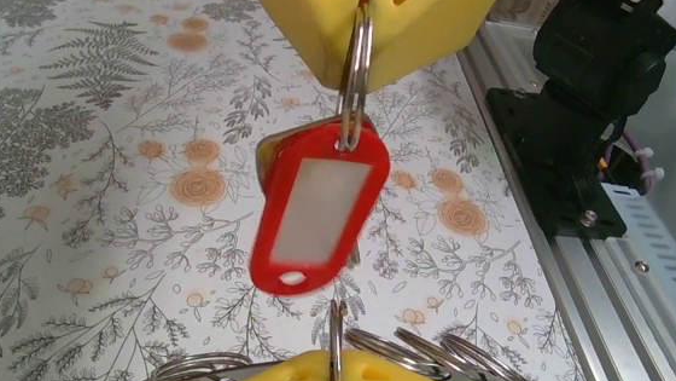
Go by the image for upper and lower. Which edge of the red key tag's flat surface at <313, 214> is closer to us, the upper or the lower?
the upper edge

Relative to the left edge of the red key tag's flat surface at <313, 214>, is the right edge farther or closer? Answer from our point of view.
farther

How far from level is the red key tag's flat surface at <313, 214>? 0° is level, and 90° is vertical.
85°

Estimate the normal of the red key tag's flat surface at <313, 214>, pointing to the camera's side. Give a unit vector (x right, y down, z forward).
[0.20, 0.64, -0.74]

